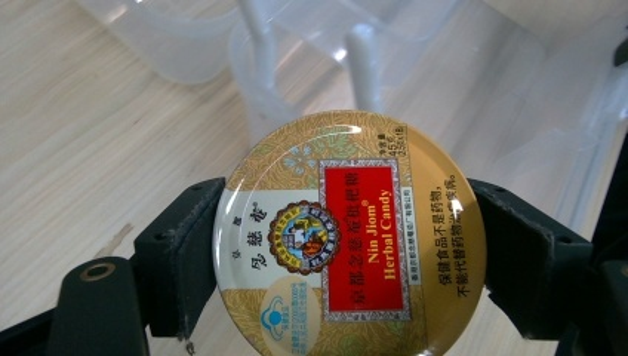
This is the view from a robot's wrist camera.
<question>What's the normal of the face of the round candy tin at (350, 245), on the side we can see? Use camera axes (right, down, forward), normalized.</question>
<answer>[0.00, -0.21, -0.98]</answer>
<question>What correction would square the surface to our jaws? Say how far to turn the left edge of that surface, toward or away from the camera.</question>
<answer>0 degrees.</answer>
